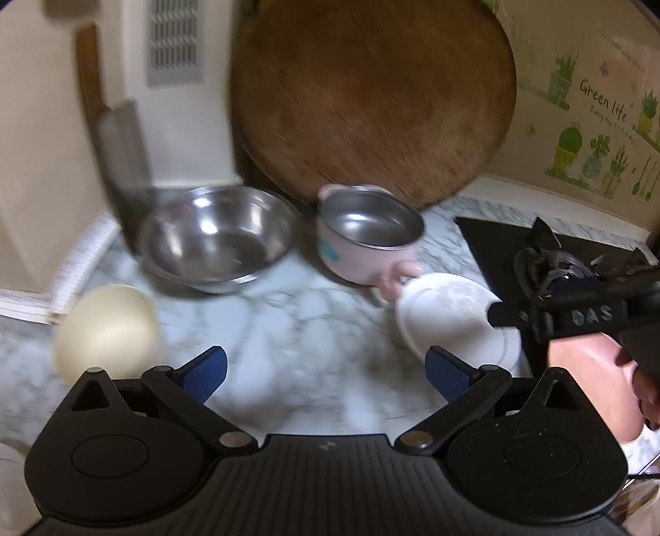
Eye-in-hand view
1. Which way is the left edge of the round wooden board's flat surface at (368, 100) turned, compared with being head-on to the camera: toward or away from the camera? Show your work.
Normal (right, down, forward): (0.08, 0.74, -0.66)
Result: toward
